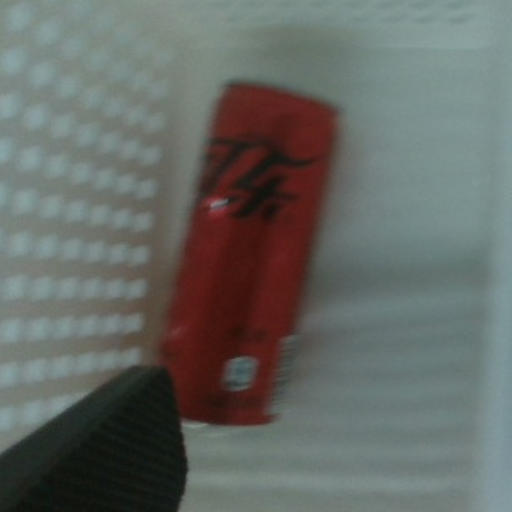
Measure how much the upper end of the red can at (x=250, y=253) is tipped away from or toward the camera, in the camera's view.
9° away
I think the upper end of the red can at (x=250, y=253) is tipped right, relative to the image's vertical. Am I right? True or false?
true
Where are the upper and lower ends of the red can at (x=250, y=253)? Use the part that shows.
(x=285, y=90) and (x=213, y=423)
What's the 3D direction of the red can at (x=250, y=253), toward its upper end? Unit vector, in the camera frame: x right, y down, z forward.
[0.19, -0.97, 0.15]
